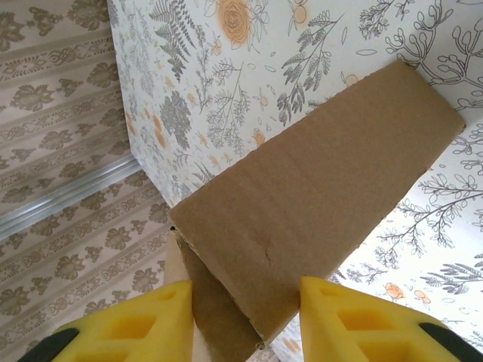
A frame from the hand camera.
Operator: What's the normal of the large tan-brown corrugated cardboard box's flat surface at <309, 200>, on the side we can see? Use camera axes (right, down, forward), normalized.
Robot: [0.26, -0.41, -0.87]
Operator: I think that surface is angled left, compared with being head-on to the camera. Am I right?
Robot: No
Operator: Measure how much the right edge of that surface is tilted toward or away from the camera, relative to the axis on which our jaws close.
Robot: Away by 16 degrees
